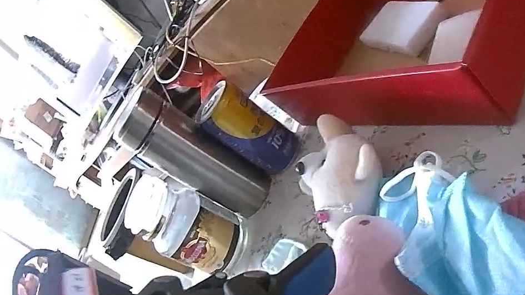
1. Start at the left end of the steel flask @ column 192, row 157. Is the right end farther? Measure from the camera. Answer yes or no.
Yes
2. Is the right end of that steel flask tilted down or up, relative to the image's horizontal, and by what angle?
36 degrees down
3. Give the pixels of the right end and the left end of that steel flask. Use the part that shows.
column 261, row 205 and column 127, row 106
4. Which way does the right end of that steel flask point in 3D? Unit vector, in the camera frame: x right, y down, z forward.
(0.72, 0.55, 0.43)
